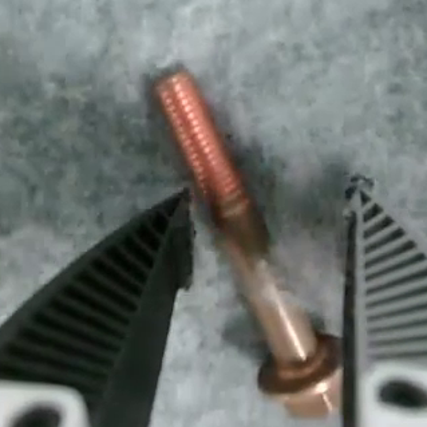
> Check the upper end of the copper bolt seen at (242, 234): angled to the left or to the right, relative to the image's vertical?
to the left
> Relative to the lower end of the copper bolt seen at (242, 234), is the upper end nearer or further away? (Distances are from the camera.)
nearer
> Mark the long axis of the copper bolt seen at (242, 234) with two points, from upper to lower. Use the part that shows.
(171, 73) and (321, 416)
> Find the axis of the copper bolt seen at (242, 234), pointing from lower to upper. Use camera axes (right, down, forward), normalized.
x=-0.40, y=-0.89, z=-0.24
